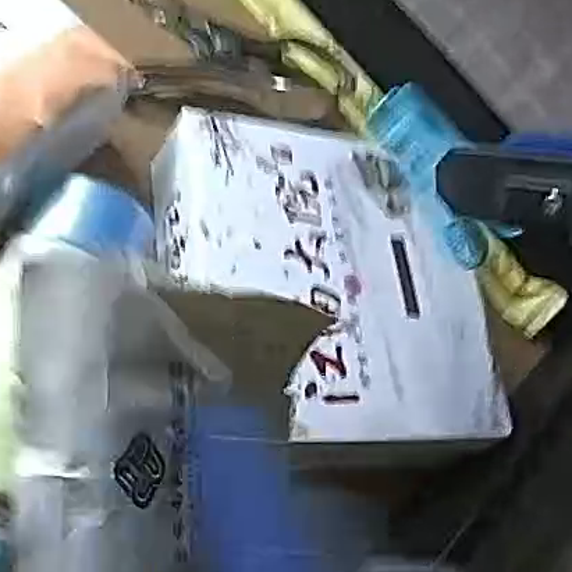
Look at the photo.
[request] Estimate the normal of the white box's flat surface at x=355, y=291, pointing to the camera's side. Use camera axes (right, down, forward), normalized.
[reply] x=0.48, y=-0.40, z=-0.78
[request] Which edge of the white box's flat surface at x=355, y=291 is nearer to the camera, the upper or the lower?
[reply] lower
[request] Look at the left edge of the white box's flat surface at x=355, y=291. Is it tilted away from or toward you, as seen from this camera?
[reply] toward
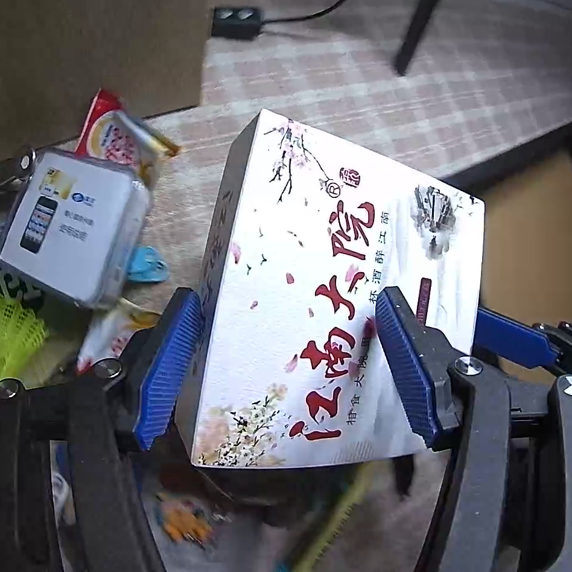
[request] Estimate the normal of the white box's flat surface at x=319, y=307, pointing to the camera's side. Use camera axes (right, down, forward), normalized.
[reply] x=0.41, y=0.05, z=-0.91
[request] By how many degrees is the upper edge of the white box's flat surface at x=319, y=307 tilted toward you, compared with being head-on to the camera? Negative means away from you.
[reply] 7
